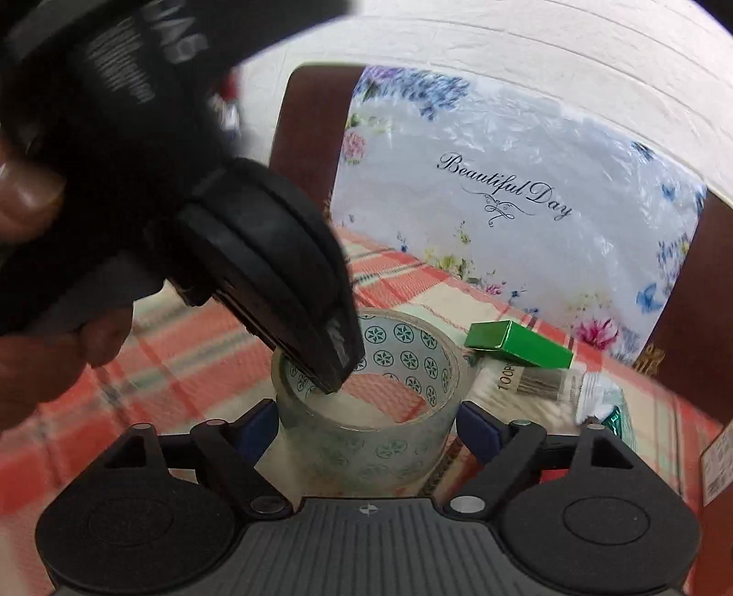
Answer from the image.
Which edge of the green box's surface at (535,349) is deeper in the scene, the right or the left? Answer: Right.
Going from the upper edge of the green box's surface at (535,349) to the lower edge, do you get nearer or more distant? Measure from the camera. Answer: Nearer.
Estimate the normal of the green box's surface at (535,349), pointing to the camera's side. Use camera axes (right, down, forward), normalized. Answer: (0.11, -0.31, -0.94)
